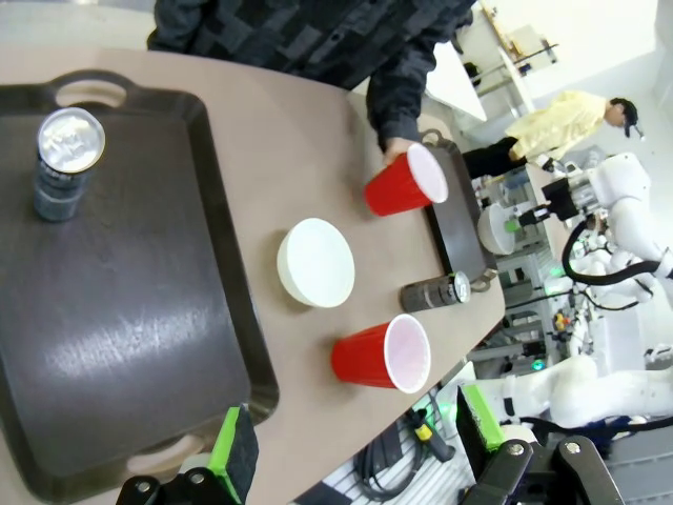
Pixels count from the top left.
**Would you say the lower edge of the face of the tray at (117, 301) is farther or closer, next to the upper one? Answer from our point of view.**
Closer

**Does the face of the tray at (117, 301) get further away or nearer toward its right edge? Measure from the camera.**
Further away

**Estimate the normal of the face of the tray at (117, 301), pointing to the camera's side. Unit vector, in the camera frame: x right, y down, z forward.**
(0.71, -0.24, -0.66)

